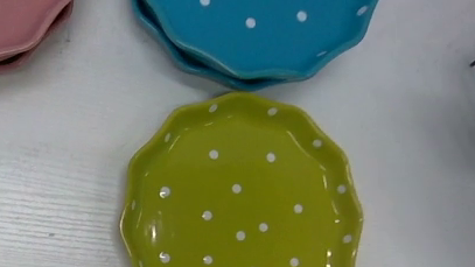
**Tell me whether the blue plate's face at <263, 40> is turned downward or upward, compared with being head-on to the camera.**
upward

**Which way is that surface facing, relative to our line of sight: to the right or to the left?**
to the right

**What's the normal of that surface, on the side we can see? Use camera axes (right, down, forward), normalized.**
x=0.34, y=-0.39, z=-0.85

